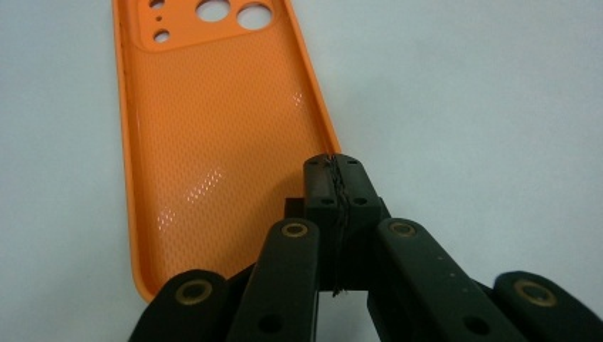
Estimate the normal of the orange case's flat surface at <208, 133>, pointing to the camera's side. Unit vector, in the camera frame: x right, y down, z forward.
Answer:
(0.02, -0.37, -0.93)
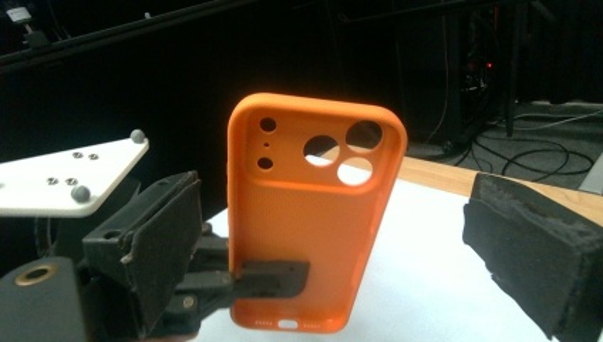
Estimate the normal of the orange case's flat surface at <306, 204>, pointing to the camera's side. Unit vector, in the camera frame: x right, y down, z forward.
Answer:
(-0.01, 0.50, -0.87)
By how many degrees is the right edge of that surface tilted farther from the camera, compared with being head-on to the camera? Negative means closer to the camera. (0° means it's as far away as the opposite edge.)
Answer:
0
